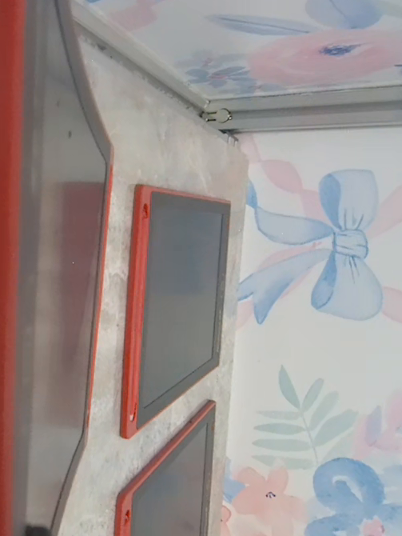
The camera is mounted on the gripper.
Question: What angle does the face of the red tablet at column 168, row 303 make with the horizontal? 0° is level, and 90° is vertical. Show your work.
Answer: Normal (right, down, forward): [0.96, 0.10, -0.26]
Up: [0.96, 0.09, -0.26]
Result: 1°

